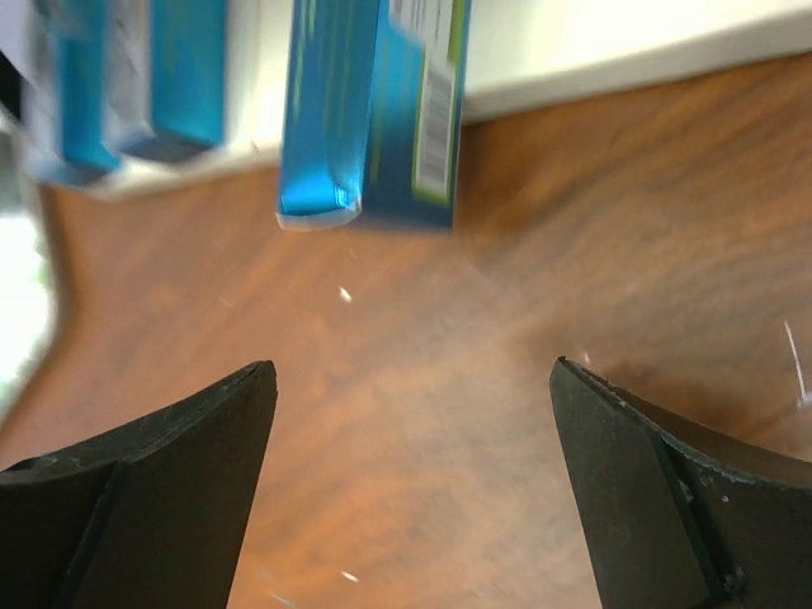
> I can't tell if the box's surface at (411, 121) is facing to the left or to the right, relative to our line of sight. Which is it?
To the right
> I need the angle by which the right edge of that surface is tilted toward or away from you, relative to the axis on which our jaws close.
Away from me by 49 degrees
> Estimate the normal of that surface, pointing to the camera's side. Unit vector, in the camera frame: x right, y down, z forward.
(0.74, 0.06, -0.67)
